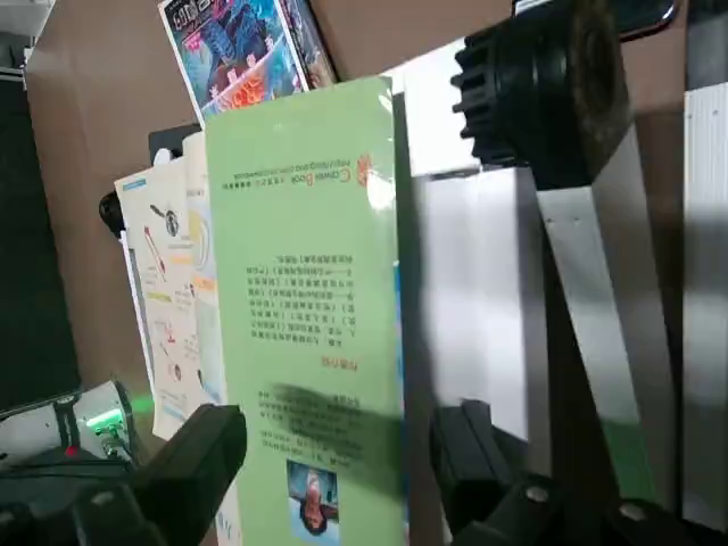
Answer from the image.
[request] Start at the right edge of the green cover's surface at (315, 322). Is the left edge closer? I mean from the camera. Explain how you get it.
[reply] Normal (right, down, forward): [-0.50, 0.12, -0.86]
Result: No.
